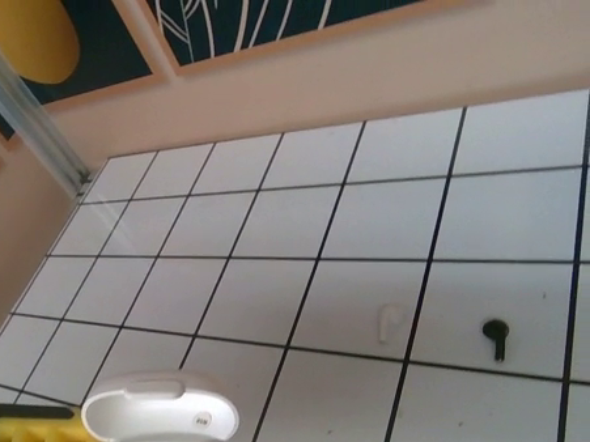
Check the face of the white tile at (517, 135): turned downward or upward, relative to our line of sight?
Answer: upward
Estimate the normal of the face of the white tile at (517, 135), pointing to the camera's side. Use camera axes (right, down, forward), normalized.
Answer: (-0.31, -0.67, -0.67)
